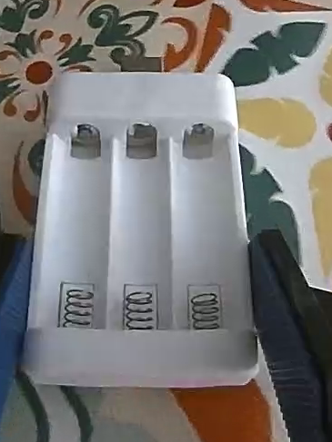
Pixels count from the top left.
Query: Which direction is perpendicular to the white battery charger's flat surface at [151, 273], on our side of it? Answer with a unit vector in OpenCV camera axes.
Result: (0.01, -0.37, -0.93)
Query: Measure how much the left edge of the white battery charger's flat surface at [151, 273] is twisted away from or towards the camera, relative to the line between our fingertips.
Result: 2 degrees away
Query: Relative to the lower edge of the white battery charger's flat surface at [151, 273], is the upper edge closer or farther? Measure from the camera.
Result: farther
